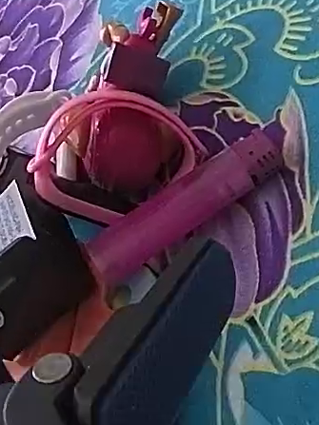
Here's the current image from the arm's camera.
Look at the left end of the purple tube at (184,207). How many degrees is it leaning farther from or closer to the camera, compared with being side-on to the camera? 2 deg closer
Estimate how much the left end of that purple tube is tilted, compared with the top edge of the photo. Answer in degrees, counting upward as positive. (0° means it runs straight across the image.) -35
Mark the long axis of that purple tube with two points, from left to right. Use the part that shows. (93,272) and (276,142)
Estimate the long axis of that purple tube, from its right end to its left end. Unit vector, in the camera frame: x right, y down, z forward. x=-0.82, y=0.57, z=0.01
